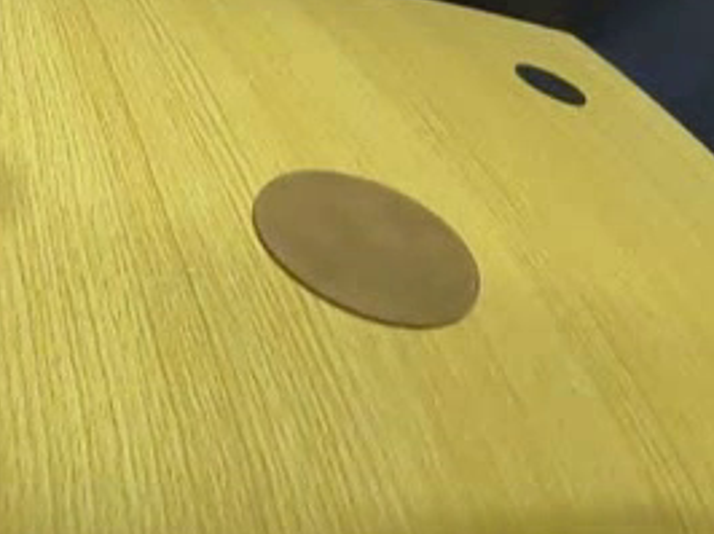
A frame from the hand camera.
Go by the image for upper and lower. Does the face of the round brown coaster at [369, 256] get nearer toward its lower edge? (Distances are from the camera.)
yes
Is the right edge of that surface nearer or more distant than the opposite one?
more distant
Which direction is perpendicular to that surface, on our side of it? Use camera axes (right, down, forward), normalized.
[0.37, -0.72, -0.59]
